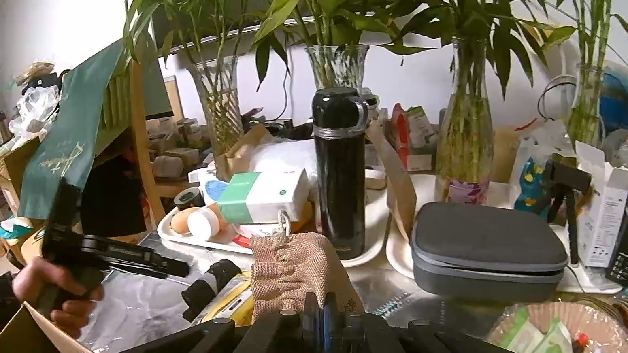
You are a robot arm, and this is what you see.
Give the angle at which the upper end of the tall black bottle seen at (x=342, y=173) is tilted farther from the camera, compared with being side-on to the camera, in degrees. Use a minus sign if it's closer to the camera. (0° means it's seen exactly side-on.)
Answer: -30
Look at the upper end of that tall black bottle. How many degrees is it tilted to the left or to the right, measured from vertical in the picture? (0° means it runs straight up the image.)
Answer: left by 2°
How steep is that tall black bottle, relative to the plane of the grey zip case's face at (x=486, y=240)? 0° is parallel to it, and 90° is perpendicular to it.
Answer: 82°
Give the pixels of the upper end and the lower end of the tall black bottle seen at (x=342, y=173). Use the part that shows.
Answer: (x=338, y=87) and (x=345, y=259)
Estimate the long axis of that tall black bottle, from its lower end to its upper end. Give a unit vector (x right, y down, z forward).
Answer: (-0.08, -0.88, -0.46)
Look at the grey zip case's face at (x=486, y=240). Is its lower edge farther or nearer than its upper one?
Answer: nearer
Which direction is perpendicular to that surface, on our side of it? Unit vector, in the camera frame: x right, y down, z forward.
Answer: (-0.13, -0.93, -0.34)
